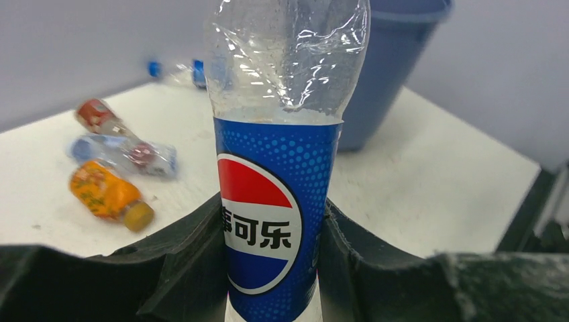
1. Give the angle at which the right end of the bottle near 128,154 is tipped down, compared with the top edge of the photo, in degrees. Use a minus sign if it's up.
12
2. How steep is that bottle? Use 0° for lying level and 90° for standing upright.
4°
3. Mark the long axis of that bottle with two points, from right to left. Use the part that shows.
177,165 and 70,141
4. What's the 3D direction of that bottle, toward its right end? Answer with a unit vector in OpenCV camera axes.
x=0.97, y=0.22, z=0.07
